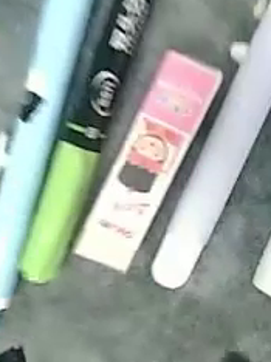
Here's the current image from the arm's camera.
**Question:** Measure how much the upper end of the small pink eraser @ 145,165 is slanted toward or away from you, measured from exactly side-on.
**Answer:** 3° toward me

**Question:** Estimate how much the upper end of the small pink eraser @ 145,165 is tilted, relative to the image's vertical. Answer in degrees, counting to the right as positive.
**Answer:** 25

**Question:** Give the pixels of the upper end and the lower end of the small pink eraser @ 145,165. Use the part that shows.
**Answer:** 194,58 and 99,265

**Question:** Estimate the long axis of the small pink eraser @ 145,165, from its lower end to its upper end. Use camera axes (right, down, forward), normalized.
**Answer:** [0.41, -0.91, -0.07]

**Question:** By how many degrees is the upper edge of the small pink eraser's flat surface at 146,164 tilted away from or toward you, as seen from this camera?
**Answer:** 5° toward me

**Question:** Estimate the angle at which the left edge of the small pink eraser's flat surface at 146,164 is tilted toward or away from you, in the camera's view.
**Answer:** 5° toward me

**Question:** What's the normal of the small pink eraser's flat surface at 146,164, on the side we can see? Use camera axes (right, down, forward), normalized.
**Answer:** [0.08, 0.11, -0.99]

